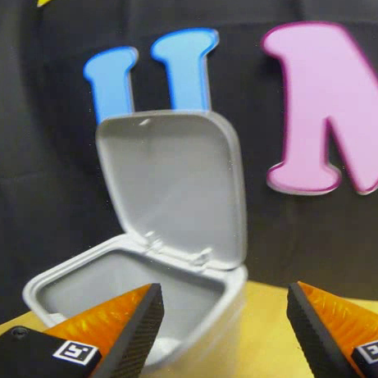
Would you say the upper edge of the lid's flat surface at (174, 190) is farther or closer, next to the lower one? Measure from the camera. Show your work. Normal (right, down, forward): (-0.57, 0.39, -0.73)
Result: Closer.
